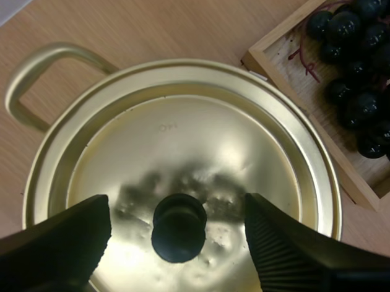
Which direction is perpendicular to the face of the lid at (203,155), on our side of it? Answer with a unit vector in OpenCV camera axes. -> [-0.03, -0.04, -1.00]
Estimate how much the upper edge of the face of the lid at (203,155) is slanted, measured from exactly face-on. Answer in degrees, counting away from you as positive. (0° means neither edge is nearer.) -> 0
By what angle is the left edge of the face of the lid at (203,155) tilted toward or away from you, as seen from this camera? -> 0 deg
